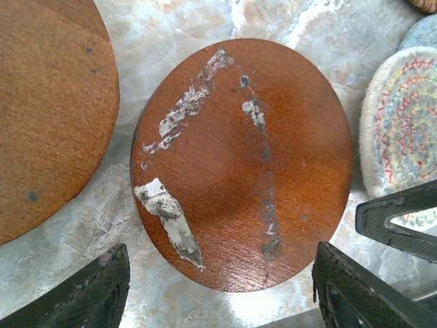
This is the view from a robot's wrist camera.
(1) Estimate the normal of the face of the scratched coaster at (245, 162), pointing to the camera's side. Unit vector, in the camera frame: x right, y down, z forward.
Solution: (0.41, 0.07, -0.91)
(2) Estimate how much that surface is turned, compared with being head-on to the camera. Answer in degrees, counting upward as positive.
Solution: -4
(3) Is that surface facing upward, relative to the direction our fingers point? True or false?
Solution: true
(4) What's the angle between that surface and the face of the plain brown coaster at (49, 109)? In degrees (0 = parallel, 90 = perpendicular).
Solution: 1°
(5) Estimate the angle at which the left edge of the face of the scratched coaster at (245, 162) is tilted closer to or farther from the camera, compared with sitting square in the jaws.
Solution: closer by 25°
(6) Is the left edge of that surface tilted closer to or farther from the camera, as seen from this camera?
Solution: closer
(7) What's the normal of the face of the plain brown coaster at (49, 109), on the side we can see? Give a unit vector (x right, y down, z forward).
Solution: (0.41, 0.08, -0.91)
